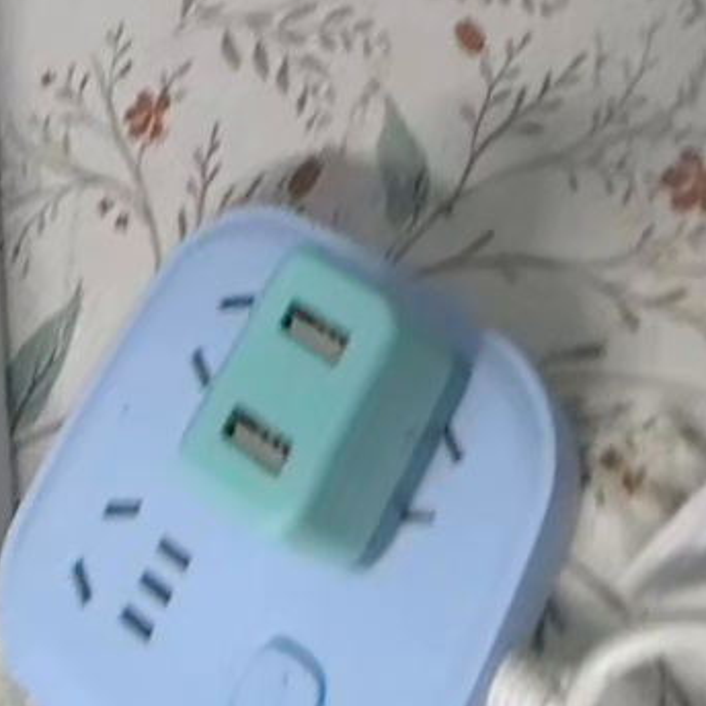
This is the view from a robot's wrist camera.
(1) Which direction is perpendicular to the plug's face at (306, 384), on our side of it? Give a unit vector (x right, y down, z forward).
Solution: [-0.28, -0.16, -0.95]
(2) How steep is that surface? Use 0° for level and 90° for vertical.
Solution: 5°
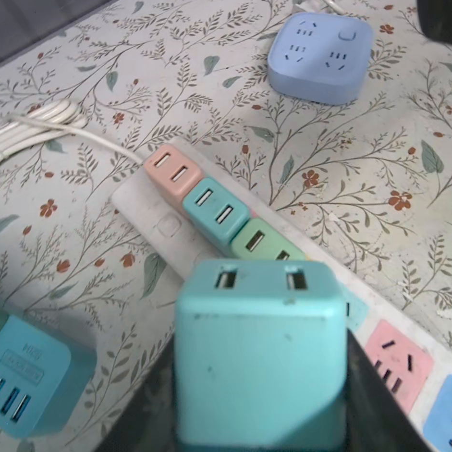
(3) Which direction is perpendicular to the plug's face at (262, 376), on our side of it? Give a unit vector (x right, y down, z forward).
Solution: [-0.13, 0.23, -0.97]
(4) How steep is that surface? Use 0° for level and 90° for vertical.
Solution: 36°
